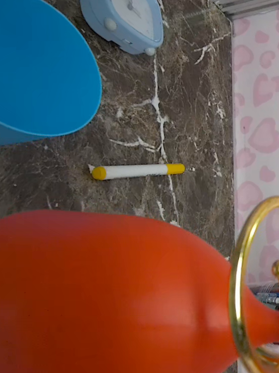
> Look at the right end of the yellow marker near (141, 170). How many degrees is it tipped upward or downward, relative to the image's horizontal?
Up by 3 degrees
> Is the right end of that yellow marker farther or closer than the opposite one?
Farther
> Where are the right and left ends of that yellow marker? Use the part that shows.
(184, 168) and (91, 173)
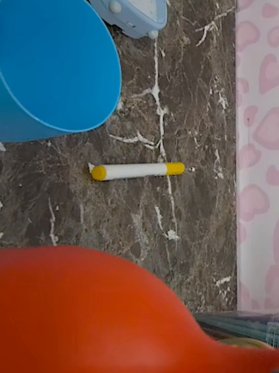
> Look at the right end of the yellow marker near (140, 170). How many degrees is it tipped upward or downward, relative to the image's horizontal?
Up by 3 degrees
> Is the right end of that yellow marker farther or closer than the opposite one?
Farther
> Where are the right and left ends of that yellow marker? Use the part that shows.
(185, 168) and (91, 172)
